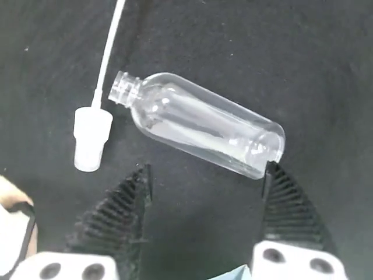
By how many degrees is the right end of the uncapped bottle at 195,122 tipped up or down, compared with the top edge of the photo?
Down by 25 degrees
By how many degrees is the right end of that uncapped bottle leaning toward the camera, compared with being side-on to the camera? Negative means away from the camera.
-20
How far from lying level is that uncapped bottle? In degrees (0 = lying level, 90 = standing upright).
0 degrees
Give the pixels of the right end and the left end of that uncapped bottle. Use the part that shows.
279,162 and 113,83
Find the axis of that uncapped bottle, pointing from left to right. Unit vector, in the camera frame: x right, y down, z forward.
(0.87, 0.39, 0.31)
